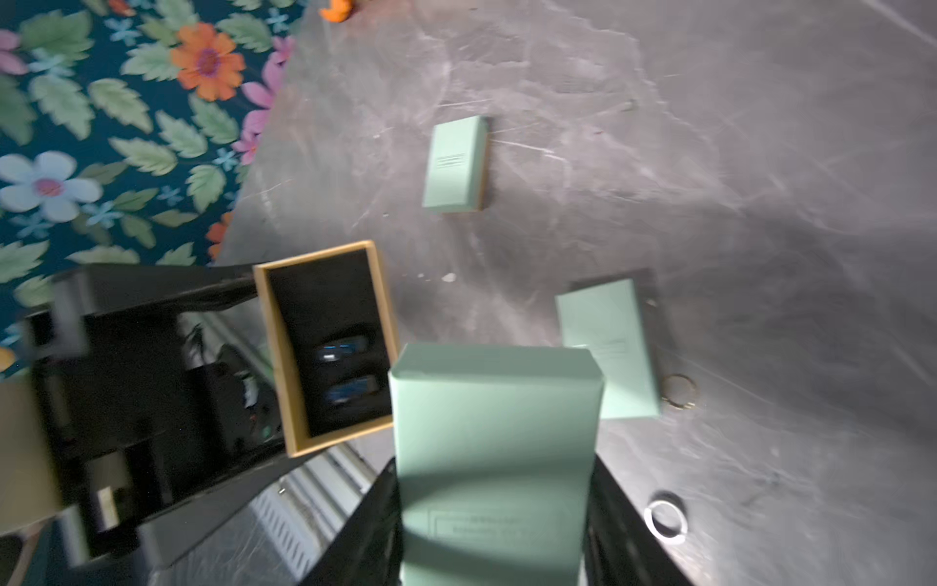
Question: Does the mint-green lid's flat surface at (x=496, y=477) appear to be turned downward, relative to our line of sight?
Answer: Yes.

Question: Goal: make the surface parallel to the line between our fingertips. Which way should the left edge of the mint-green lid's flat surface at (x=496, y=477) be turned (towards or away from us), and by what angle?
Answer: Turn it towards us by 1°.

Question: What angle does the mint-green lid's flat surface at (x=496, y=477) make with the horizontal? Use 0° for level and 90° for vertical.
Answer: 37°.

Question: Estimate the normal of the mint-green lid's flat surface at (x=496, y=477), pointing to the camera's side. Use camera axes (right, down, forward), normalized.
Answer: (-0.05, 0.25, -0.97)

